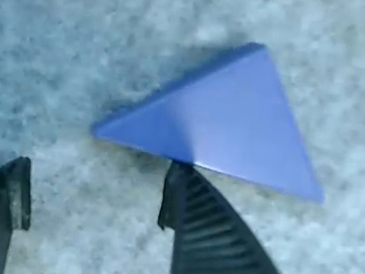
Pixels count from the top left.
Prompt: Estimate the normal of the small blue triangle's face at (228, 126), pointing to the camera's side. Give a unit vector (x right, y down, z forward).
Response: x=0.29, y=0.32, z=-0.90

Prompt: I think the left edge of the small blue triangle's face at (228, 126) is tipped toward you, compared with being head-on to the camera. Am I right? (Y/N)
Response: Y

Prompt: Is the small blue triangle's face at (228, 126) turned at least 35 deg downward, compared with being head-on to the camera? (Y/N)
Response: N

